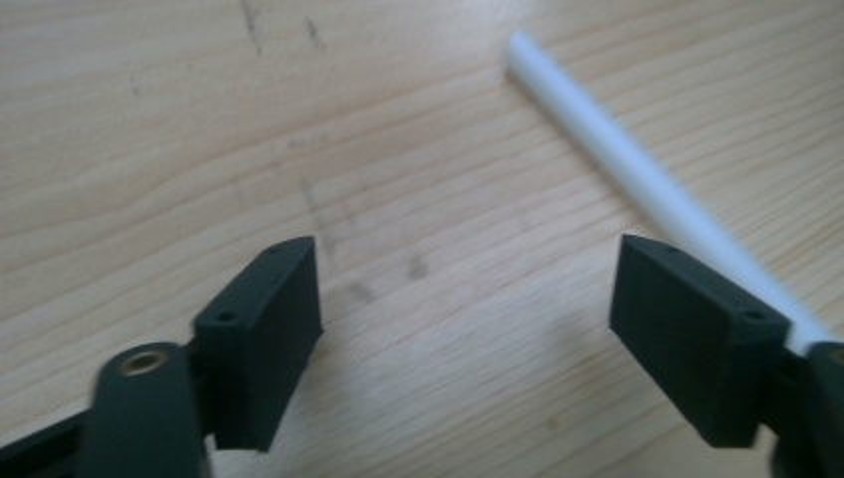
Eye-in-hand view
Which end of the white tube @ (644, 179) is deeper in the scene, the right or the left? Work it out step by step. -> Ends: right (819, 345); left (503, 45)
Axis, left to right (right, down, forward): [0.57, 0.75, -0.33]
Result: the left end
